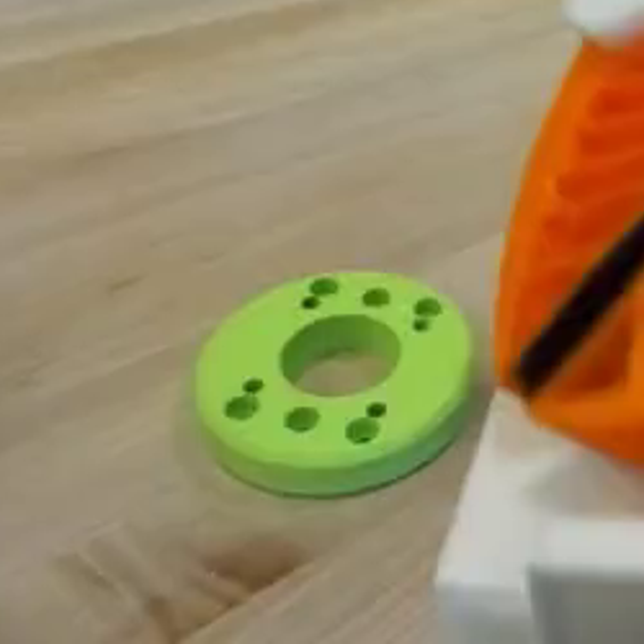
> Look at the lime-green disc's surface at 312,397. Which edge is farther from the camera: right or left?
Left.
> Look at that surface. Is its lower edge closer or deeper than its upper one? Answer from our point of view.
Closer.
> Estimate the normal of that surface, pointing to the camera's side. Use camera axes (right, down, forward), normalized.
x=-0.10, y=-0.70, z=-0.70
